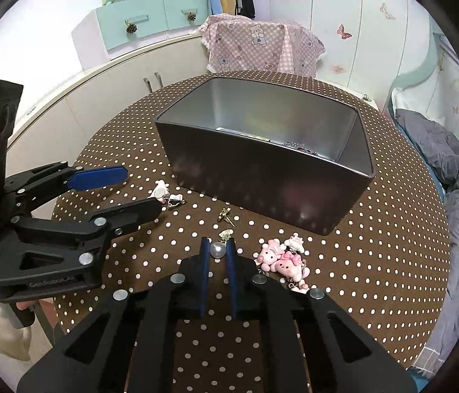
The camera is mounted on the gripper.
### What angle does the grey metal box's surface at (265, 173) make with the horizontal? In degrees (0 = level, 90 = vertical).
89°

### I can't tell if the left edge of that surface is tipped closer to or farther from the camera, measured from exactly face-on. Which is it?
farther from the camera

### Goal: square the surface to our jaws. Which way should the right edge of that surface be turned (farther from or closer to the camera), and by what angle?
turn it 26° farther from the camera

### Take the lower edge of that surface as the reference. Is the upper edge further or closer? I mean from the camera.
closer

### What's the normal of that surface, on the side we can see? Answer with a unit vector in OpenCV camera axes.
(-0.40, 0.75, -0.53)

